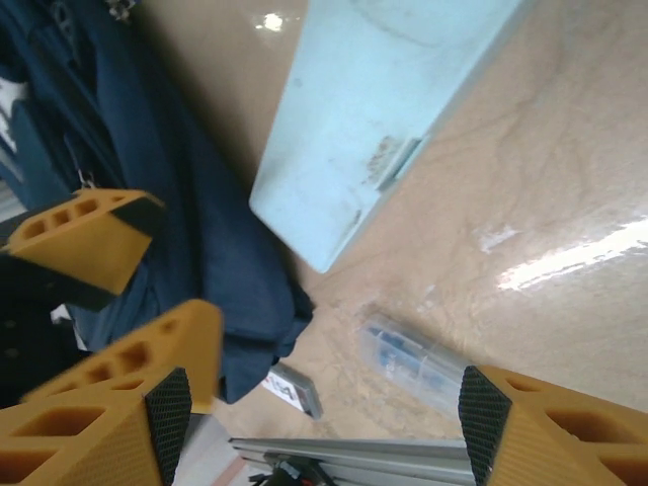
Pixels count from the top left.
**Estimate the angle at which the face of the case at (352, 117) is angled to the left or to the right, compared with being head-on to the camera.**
37° left

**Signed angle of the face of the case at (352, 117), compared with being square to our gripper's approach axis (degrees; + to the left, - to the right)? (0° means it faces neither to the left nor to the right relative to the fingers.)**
39

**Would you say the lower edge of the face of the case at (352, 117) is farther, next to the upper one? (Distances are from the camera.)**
yep

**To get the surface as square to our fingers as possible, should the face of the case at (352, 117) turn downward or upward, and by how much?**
turn it 15° up

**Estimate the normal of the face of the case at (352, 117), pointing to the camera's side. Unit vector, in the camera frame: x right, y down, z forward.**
(-0.62, 0.53, -0.58)

